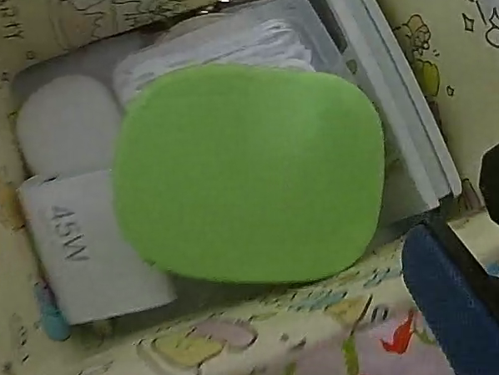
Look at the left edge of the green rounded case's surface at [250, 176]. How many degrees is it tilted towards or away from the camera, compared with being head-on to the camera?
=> Towards by 7 degrees.
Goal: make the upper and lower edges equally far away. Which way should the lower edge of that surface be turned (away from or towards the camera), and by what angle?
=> Turn it towards the camera by 3 degrees.
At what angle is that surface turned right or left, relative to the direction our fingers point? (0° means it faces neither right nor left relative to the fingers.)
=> Left by 1 degree.
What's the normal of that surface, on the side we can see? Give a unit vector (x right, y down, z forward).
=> (0.13, 0.06, -0.99)
